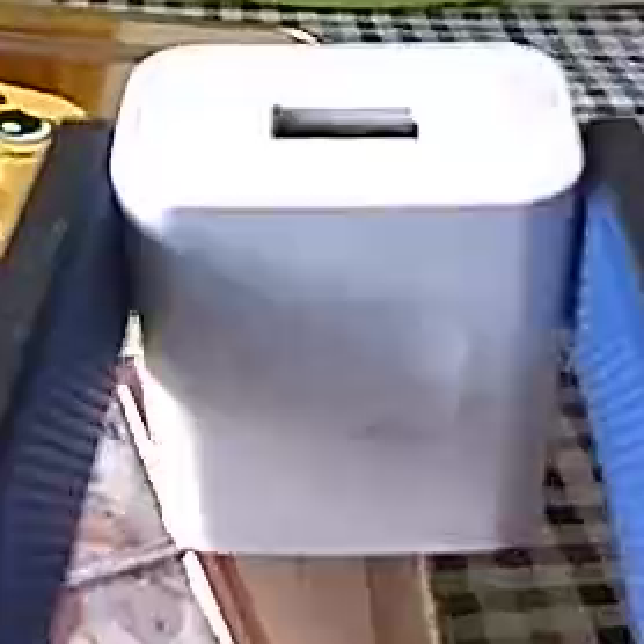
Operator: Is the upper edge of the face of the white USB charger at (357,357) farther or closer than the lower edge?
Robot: Closer.
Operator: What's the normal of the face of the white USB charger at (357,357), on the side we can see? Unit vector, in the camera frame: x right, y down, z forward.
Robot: x=-0.01, y=0.67, z=-0.75
